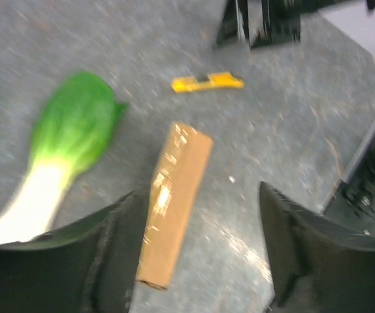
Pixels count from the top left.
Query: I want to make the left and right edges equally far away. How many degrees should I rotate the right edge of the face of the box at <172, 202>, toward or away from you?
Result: Turn it 10 deg toward me.
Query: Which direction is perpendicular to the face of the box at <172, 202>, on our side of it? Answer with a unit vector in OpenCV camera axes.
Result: x=0.23, y=-0.28, z=-0.93
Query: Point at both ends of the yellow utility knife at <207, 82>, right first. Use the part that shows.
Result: <243, 78> and <172, 86>
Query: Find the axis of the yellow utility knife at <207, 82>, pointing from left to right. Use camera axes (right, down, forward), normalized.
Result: x=0.97, y=-0.18, z=0.19
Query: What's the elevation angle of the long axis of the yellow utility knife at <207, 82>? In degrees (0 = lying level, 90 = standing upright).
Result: 1 deg.
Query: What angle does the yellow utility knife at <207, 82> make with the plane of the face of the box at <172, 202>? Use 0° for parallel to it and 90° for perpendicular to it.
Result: 6 deg.
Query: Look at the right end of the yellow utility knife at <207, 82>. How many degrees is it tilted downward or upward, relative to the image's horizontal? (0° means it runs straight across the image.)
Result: 6 deg up.
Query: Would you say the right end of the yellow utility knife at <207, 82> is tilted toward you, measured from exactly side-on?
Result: Nope.
